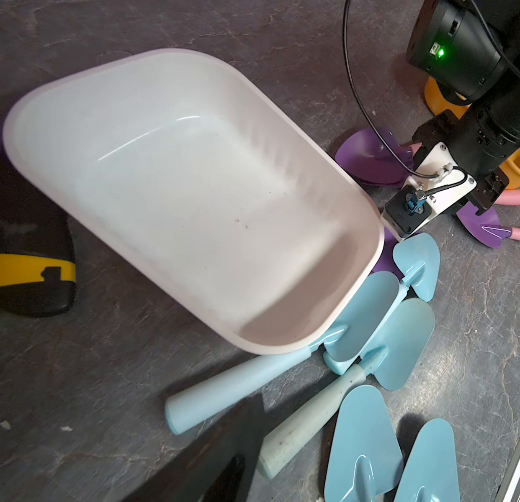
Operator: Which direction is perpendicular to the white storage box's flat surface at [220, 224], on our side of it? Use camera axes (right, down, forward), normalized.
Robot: [0.03, -0.33, -0.94]
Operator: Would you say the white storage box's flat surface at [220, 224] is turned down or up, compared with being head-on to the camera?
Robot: up
